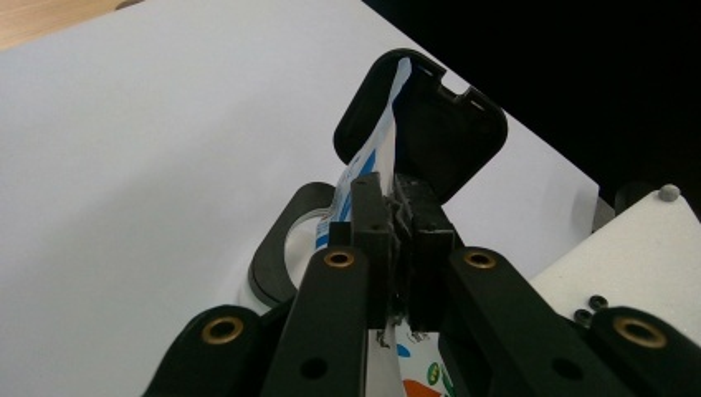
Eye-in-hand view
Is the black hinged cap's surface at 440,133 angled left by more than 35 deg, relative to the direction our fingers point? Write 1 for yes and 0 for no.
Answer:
0
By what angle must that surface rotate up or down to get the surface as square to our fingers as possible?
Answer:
turn it up by 12 deg
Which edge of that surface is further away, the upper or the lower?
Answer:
lower
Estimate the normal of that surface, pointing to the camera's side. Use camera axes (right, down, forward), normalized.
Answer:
(-0.32, 0.46, -0.83)
